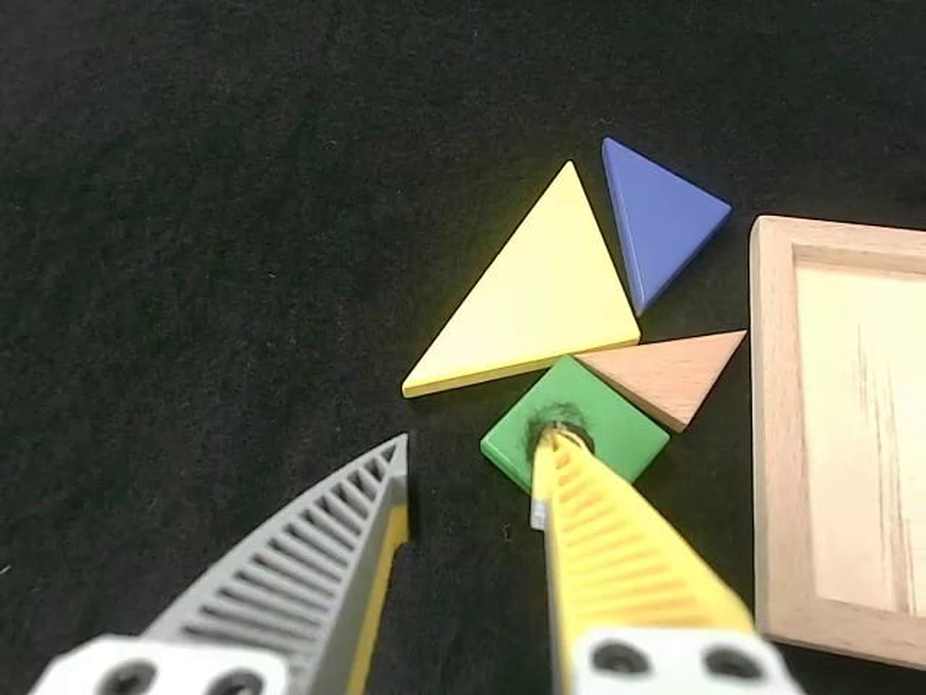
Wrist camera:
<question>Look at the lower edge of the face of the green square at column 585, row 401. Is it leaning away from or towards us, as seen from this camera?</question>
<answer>Towards.</answer>
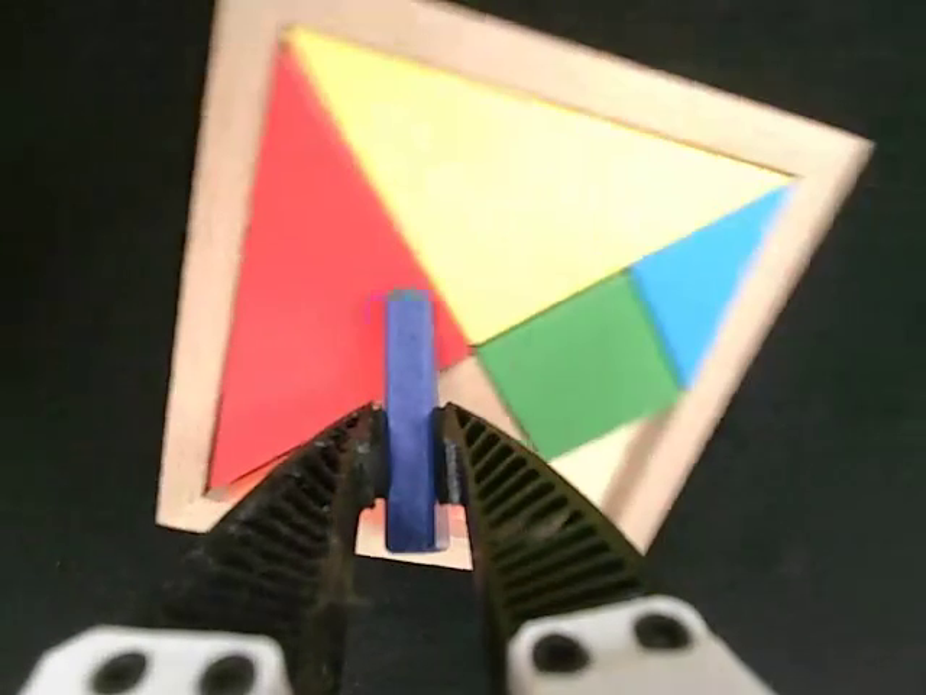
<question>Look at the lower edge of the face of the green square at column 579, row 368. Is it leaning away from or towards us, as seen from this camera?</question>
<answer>Away.</answer>
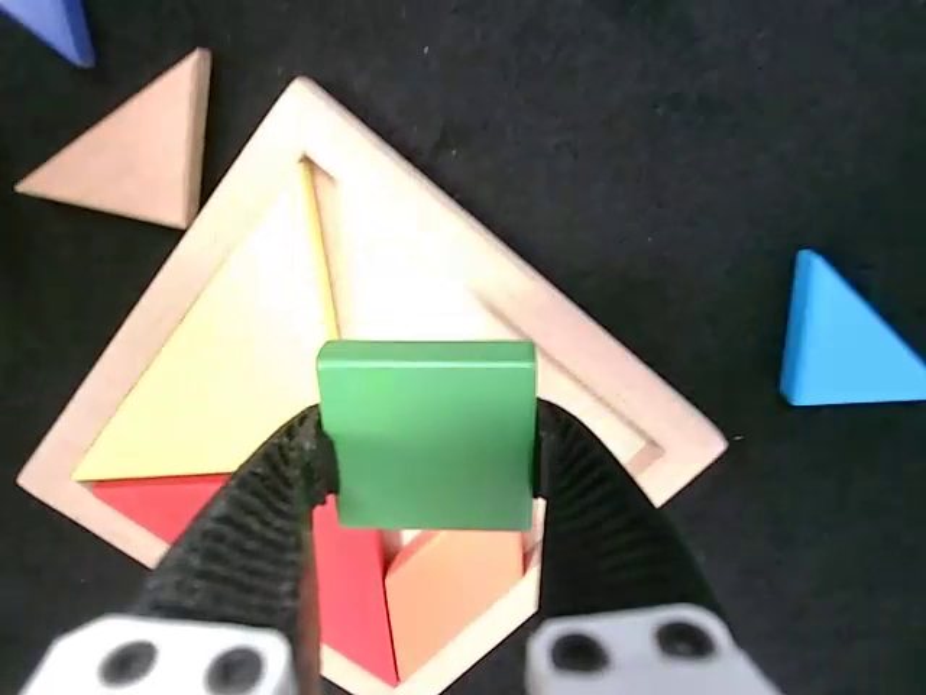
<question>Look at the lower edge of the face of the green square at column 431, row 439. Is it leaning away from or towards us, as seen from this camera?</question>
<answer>Away.</answer>
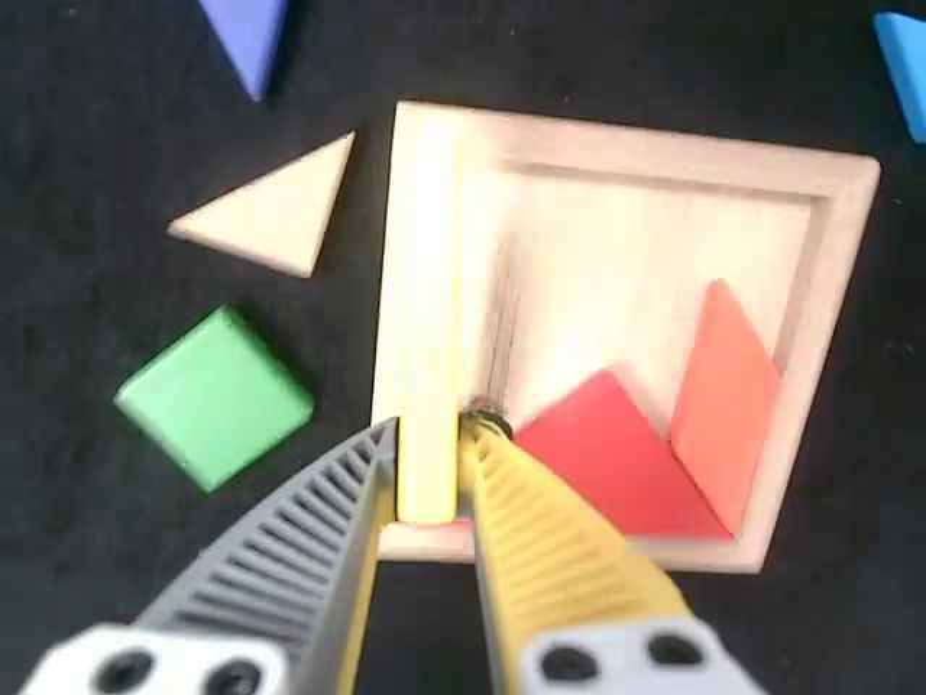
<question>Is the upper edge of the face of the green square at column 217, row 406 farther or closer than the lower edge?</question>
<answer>Closer.</answer>
